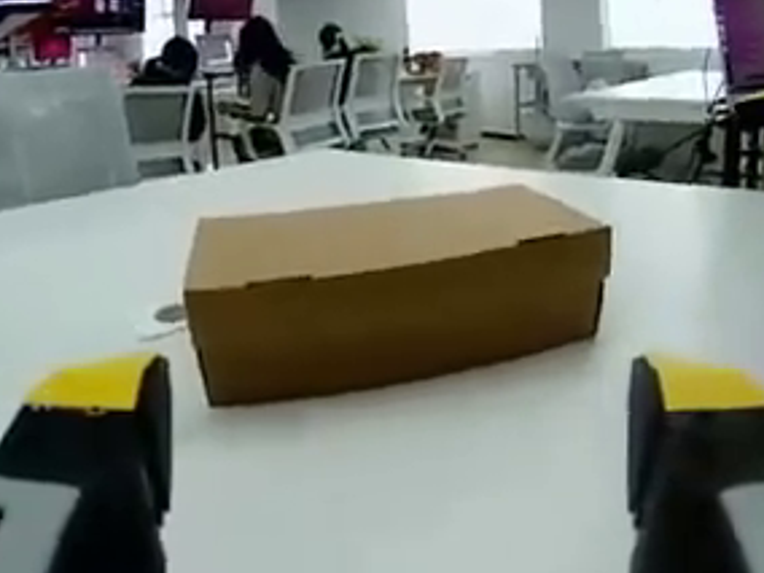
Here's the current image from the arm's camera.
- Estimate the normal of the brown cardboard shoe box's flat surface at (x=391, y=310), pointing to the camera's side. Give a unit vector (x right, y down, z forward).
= x=0.24, y=0.44, z=-0.86
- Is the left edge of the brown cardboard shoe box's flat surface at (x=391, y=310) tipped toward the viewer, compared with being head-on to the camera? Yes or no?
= yes
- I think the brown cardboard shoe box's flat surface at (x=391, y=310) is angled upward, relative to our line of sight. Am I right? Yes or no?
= no
